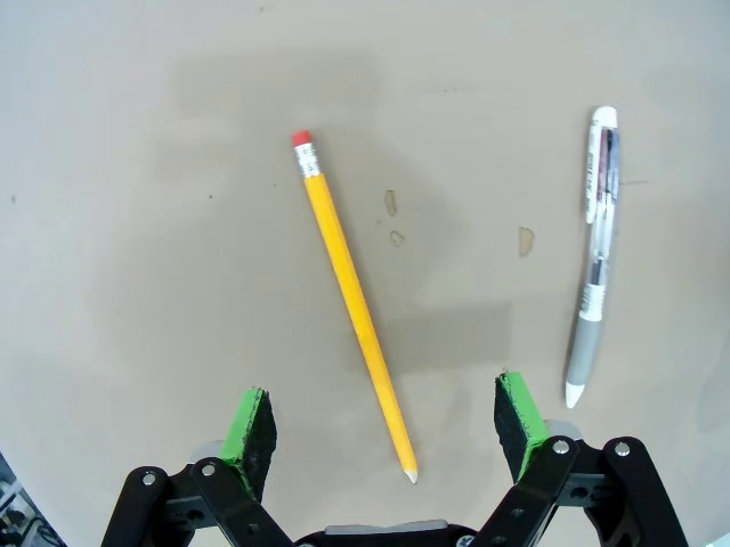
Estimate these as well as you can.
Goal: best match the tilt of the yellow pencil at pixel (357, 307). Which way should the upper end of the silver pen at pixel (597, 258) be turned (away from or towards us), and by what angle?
turn it towards us by 8°
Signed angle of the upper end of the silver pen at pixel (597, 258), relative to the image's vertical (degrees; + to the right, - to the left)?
6
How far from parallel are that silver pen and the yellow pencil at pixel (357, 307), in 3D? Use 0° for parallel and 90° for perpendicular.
14°
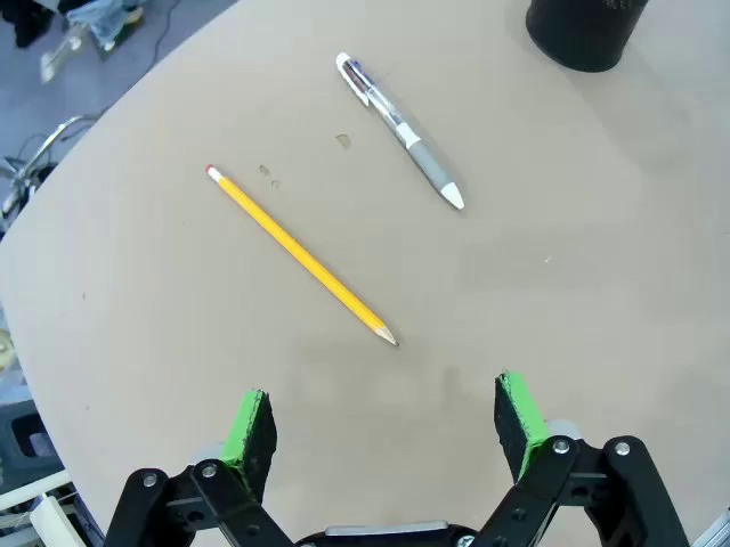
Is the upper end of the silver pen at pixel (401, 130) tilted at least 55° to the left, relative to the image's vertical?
no
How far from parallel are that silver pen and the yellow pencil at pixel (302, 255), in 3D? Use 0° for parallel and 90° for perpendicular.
14°
